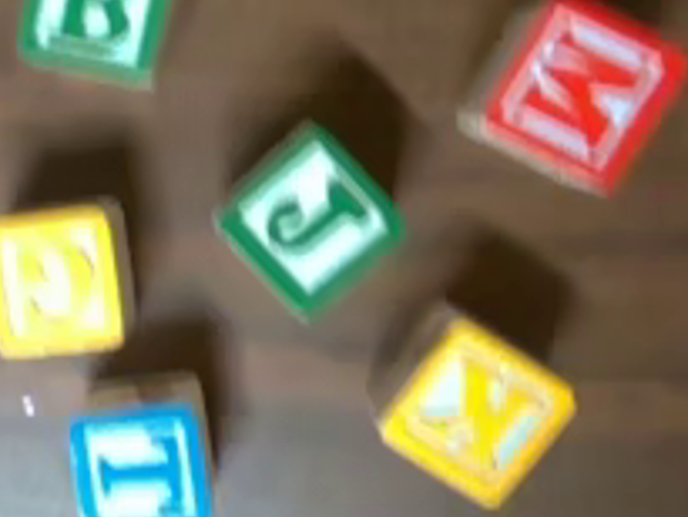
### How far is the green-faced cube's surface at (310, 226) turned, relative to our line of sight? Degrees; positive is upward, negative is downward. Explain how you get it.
Normal (right, down, forward): [0.07, 0.12, -0.99]
Result: -5

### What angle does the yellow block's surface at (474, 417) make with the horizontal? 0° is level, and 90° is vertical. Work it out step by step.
Normal (right, down, forward): [0.08, 0.12, -0.99]
Up: [0.08, 0.13, -0.99]
Result: 1 deg

